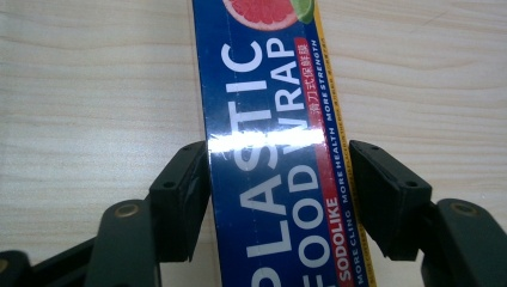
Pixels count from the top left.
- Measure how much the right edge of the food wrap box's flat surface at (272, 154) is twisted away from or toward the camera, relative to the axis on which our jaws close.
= away from the camera by 6 degrees
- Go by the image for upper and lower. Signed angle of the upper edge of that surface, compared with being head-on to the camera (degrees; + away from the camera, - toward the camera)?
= 10
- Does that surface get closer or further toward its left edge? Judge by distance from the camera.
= closer
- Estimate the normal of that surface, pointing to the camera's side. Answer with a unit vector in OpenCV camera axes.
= (0.10, -0.22, -0.97)
